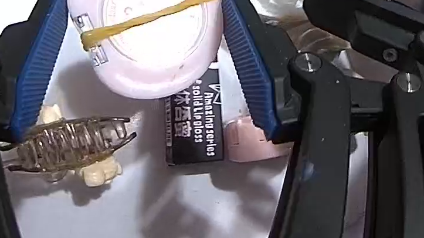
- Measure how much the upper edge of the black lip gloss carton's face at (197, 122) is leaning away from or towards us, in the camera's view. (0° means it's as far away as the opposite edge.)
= 1 degree away
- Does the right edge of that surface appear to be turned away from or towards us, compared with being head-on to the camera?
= Away
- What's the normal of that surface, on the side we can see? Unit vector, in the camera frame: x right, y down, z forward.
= (0.30, -0.03, -0.95)
